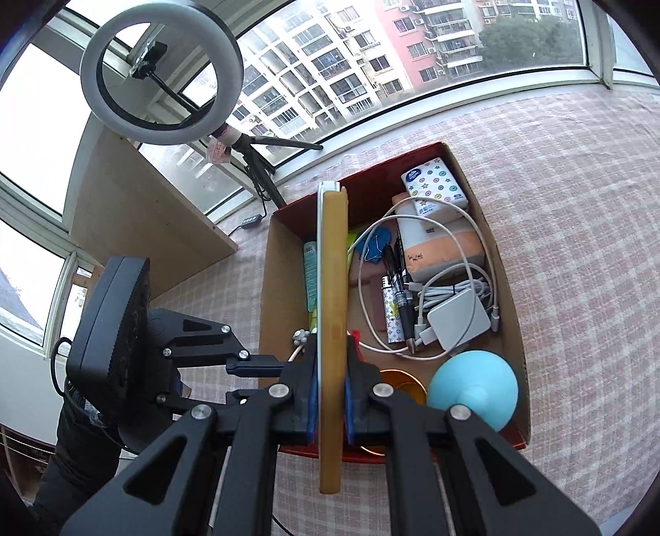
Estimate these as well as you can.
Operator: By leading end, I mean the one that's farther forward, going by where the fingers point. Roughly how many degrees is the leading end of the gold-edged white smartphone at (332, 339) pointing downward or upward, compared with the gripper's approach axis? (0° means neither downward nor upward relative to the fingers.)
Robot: 72° up.
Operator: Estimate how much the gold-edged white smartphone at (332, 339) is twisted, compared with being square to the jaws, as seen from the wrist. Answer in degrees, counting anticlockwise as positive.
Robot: -1
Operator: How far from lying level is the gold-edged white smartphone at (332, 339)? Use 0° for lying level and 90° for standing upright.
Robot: 19°.
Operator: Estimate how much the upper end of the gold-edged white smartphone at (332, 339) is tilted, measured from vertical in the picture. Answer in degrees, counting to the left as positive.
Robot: -1
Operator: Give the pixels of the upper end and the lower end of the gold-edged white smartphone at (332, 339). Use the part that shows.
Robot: (334, 181) and (329, 494)
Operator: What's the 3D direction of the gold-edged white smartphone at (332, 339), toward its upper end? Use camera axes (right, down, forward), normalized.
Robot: (0.02, -1.00, 0.07)
